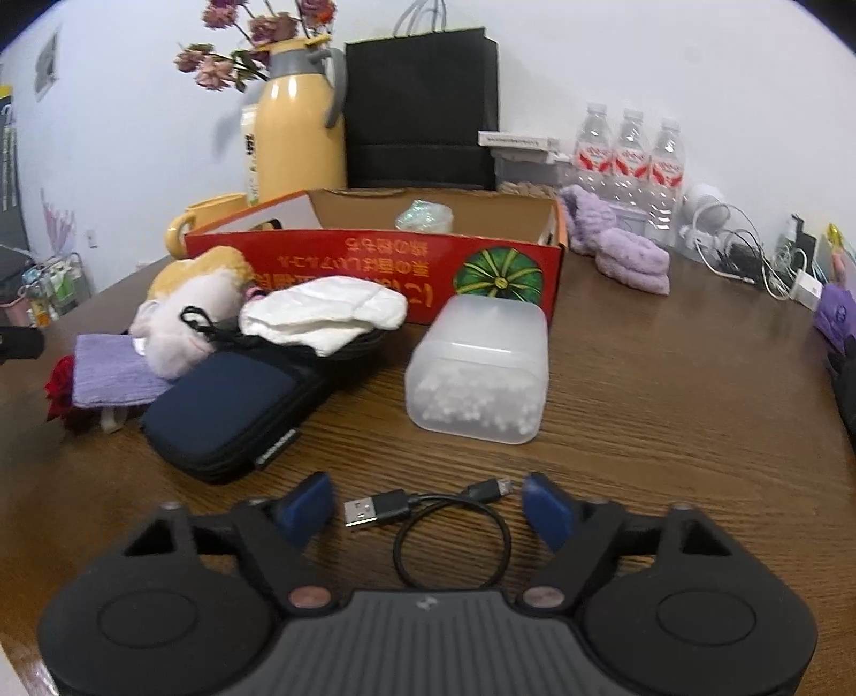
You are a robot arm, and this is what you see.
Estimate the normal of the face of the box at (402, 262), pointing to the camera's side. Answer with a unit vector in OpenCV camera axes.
(-0.27, 0.52, -0.81)
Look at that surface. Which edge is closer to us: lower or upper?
upper
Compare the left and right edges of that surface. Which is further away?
left
